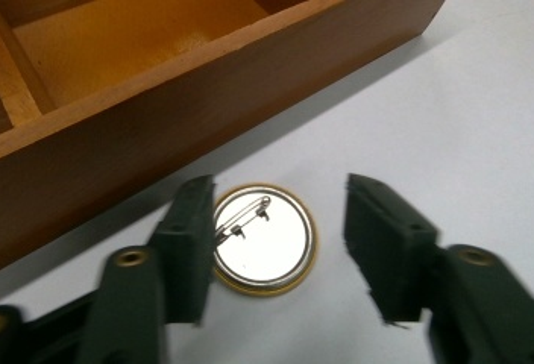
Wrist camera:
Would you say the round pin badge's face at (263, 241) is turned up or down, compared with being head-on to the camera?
up
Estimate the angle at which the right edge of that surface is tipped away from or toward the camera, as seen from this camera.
away by 7 degrees
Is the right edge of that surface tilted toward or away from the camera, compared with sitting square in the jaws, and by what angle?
away by 4 degrees
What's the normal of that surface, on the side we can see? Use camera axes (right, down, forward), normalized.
x=0.13, y=-0.40, z=-0.91
